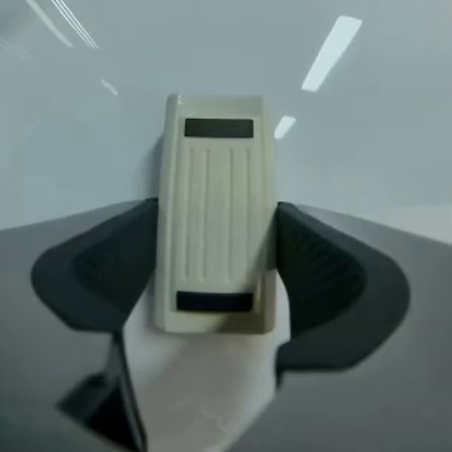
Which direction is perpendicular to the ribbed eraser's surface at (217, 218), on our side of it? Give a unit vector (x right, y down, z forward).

[0.05, 0.24, -0.97]

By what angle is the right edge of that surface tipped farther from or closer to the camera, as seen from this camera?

0°

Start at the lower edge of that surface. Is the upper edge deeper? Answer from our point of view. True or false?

false

